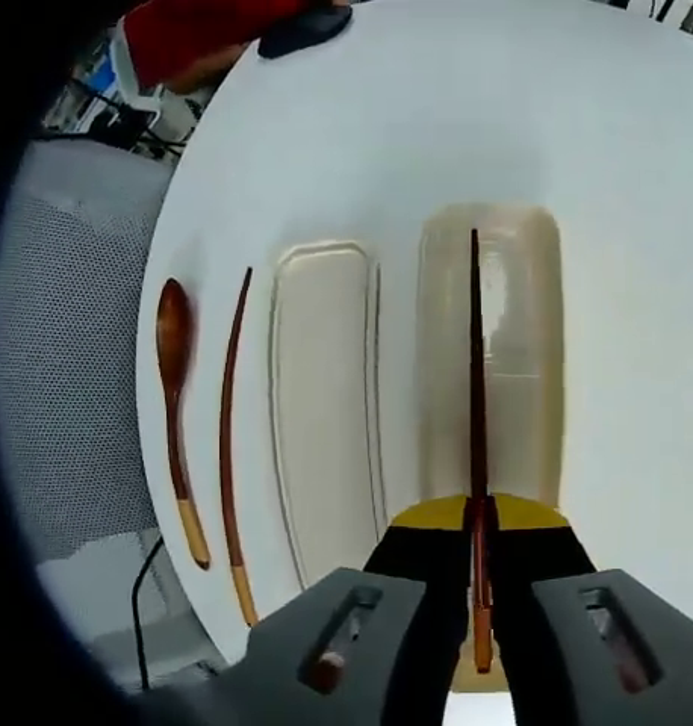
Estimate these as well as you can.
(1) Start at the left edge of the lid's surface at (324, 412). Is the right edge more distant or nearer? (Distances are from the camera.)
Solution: Nearer.
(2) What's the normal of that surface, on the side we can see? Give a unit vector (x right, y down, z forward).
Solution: (-0.38, -0.05, -0.92)
